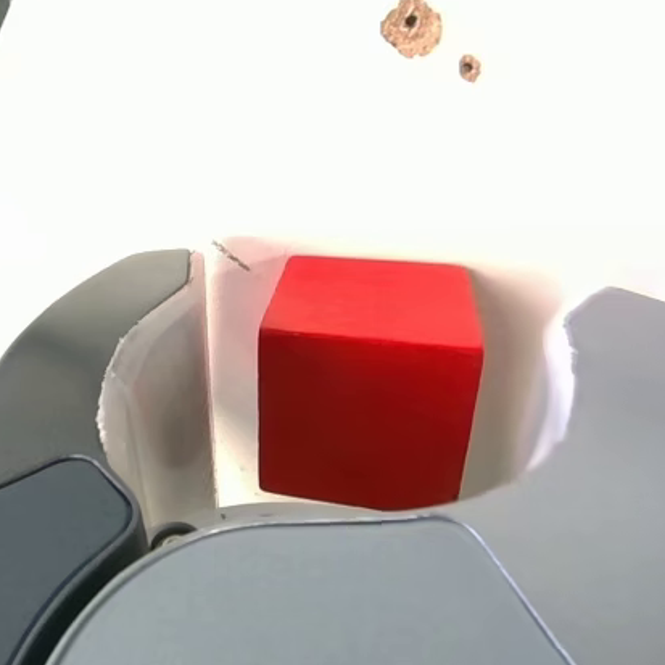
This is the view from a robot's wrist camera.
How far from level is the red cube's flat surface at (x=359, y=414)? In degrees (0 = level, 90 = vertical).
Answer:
5 deg
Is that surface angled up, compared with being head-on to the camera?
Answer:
No
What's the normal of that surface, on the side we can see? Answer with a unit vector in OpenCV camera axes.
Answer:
[-0.08, 0.38, -0.92]
